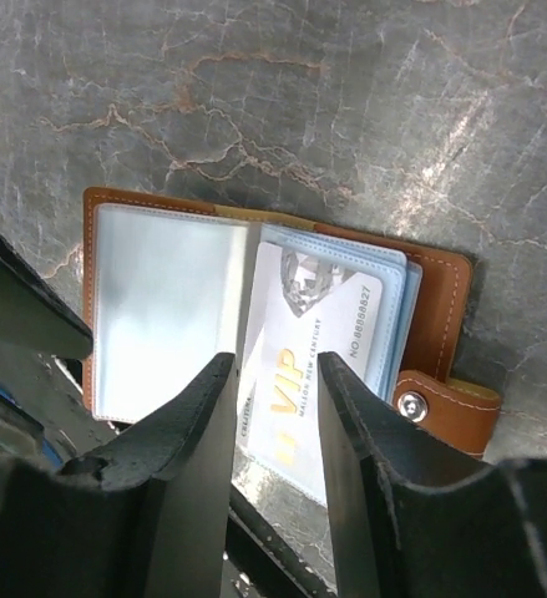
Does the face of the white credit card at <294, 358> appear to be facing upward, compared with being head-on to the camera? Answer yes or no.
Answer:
No
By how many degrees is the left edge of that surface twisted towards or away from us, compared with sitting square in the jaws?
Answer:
Away by 41°
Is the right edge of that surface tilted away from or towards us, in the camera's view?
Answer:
Towards
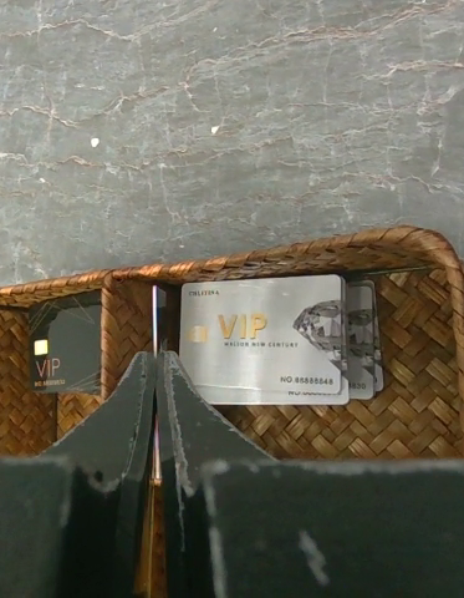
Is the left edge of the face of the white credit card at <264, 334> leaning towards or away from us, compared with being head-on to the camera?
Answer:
Away
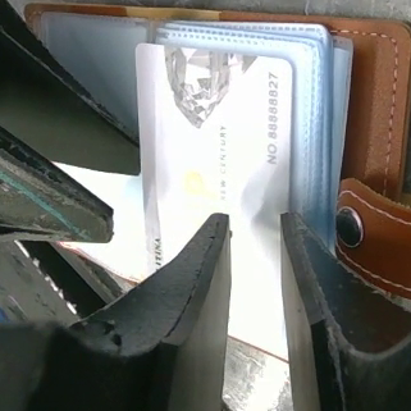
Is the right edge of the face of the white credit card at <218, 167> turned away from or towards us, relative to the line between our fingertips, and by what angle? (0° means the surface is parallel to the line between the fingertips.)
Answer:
Towards by 33°
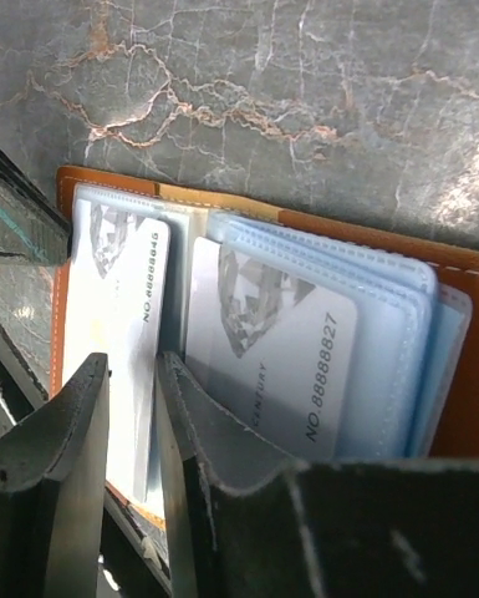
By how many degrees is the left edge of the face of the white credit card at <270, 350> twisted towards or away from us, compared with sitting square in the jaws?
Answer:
Away by 54°
